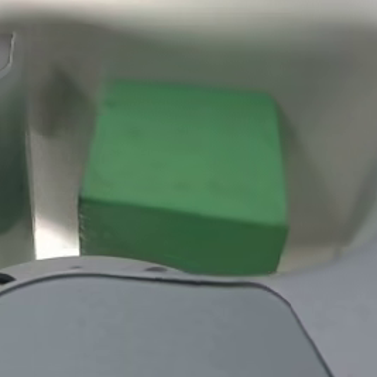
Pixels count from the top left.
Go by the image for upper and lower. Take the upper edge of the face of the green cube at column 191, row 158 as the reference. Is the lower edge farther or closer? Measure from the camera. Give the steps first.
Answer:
Normal (right, down, forward): [0.11, -0.67, -0.73]
Result: Closer
